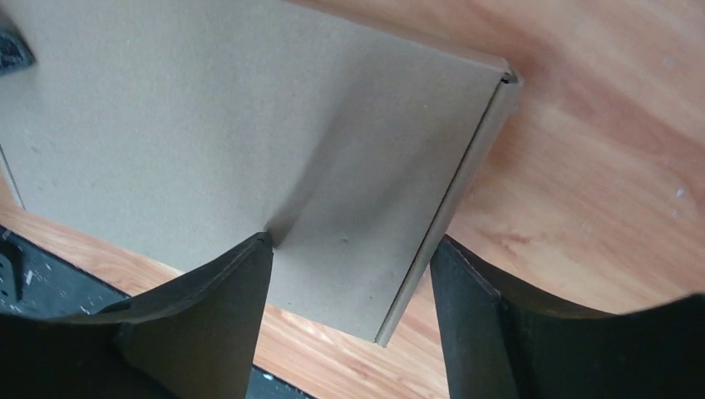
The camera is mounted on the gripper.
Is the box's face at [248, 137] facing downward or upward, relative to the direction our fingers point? Up.
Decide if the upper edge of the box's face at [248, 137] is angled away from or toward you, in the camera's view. Toward.
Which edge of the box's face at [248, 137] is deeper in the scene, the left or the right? Left.
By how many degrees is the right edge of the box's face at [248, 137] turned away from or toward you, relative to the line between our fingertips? Toward by 12°.
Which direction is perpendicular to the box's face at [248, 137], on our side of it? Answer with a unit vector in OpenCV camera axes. [-0.21, 0.50, -0.84]
